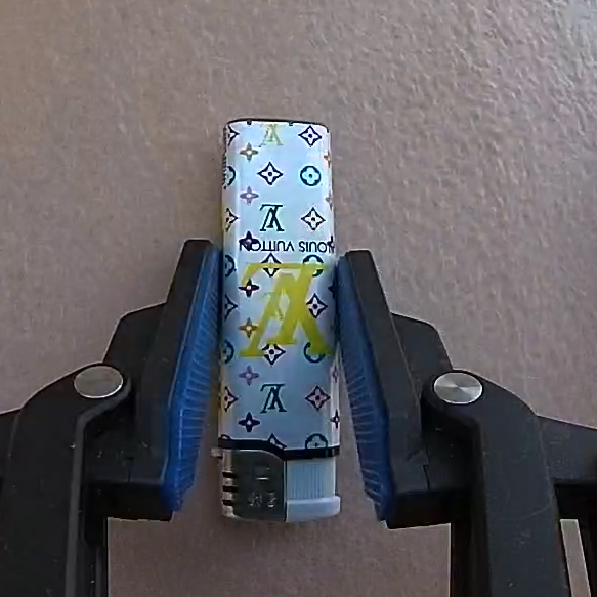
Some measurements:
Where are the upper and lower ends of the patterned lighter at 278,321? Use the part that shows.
279,119 and 277,521
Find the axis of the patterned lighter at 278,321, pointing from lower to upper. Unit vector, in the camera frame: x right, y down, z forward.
[0.00, -0.99, 0.11]
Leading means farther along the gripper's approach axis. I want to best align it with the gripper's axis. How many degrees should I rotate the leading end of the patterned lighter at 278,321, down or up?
Turn it down by 50°.
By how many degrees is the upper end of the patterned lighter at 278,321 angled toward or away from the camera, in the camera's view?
Away by 5°.
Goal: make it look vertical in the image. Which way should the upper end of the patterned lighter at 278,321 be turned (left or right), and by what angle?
0°.
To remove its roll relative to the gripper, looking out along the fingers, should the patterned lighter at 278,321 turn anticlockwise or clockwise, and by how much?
0°.
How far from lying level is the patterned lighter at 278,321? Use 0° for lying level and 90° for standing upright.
2°.
